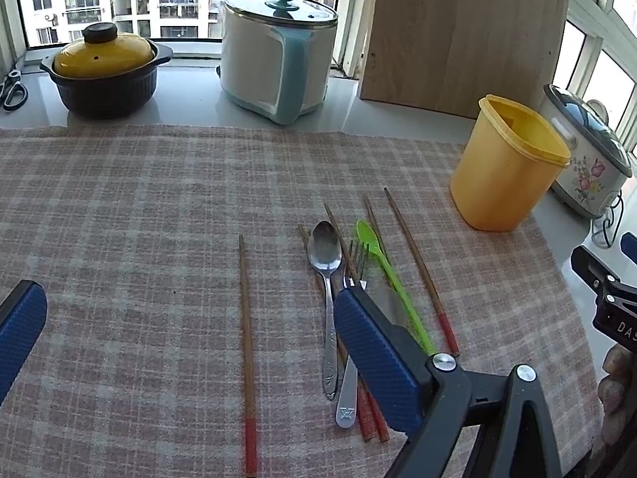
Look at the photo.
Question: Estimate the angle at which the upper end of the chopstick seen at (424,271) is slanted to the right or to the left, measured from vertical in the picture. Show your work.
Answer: Ends: upper (383,187); lower (455,357)
Result: Left by 23°

